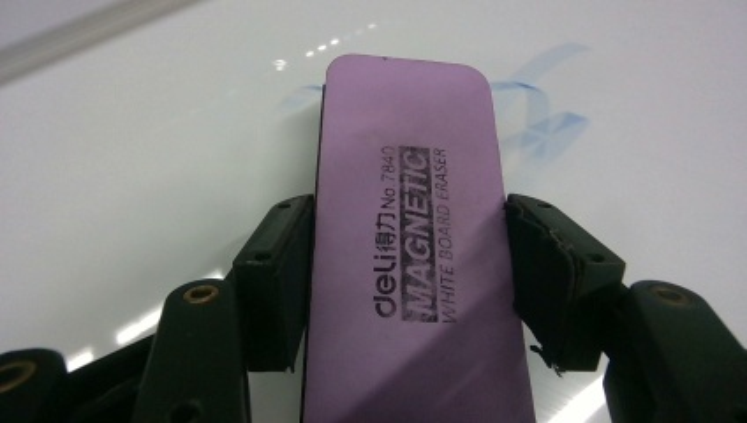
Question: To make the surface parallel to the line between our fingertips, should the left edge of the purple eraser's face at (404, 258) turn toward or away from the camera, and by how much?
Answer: Turn it 6 degrees away from the camera.

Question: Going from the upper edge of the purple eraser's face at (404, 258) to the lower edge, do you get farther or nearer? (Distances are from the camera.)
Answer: Nearer.

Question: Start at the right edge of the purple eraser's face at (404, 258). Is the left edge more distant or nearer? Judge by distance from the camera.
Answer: Nearer.

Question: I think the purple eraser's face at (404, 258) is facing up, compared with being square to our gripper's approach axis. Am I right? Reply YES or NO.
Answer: YES

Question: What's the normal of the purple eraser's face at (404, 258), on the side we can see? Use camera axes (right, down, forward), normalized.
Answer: [0.11, -0.37, -0.92]

